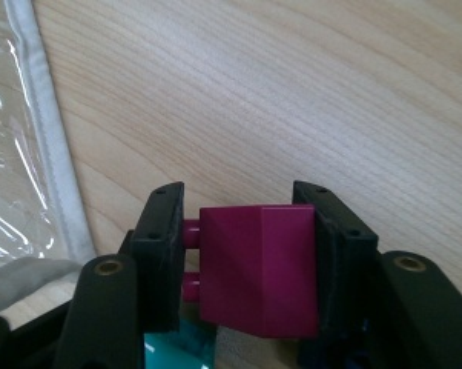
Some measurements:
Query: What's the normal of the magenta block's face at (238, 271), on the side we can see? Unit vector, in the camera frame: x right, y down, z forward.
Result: (-0.41, -0.04, -0.91)
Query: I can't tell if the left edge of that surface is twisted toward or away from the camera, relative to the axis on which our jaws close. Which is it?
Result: away
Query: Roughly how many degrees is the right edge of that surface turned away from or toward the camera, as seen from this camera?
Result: 23 degrees toward
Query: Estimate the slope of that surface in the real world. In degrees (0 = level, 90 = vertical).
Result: 27 degrees
